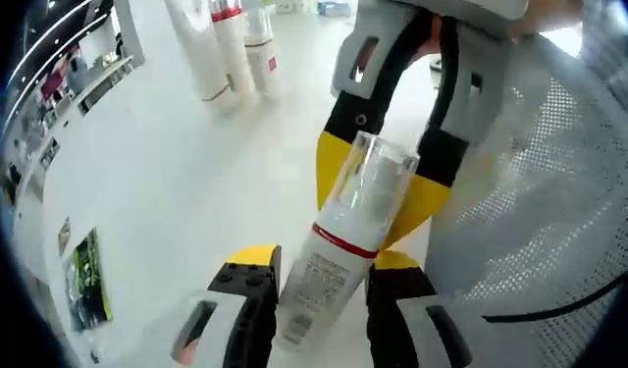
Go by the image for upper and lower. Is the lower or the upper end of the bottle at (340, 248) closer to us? Upper
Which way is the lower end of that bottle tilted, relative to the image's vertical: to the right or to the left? Left
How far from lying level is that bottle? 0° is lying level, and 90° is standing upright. 39 degrees
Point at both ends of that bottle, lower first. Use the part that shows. (281, 346) and (388, 141)
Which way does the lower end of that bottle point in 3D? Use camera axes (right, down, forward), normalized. x=-0.38, y=0.91, z=0.19
